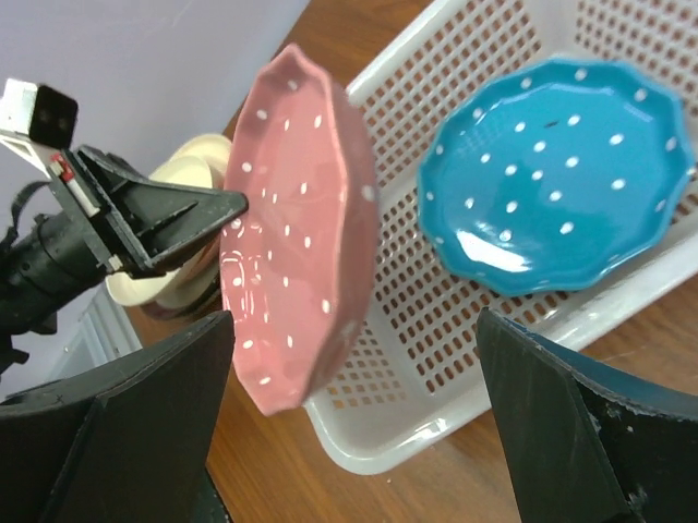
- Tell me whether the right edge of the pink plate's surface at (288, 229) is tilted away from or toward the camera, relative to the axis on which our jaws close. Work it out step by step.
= Normal (right, down, forward): [-0.87, -0.04, -0.49]
Line between the fingertips: [1.00, 0.00, -0.02]
Result: toward
